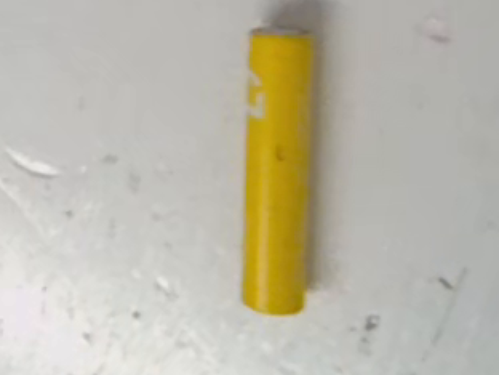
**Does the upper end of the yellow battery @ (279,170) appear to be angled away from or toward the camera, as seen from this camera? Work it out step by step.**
Ends: upper (284,30); lower (273,314)
Axis, lower to upper (right, down, forward): [0.07, -0.96, -0.27]
Result: Toward.

